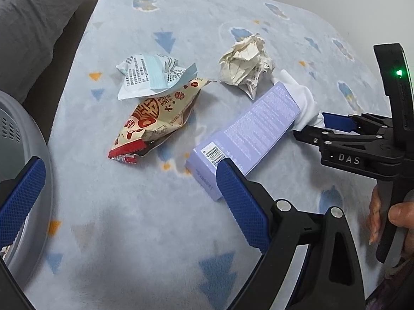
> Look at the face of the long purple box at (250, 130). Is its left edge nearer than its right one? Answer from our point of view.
Yes
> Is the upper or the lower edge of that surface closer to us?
The lower edge
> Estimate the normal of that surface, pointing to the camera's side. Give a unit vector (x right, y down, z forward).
[0.29, -0.44, -0.85]
